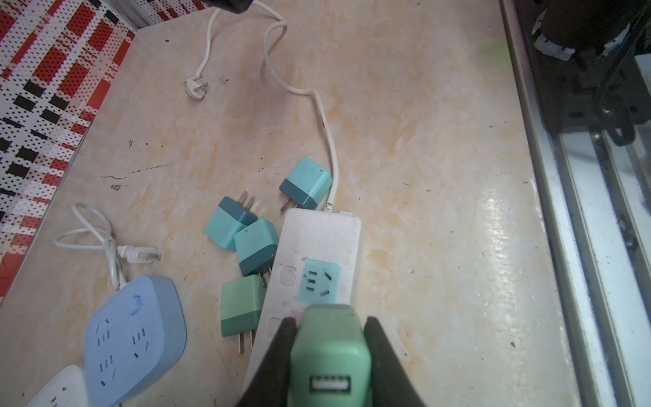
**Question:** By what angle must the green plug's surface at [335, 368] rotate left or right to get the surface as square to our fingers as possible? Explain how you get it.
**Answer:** Normal (right, down, forward): (0.01, -0.03, -1.00)
Fingers: (0.01, -0.46, 0.89)
Result: Turn it 1 deg left

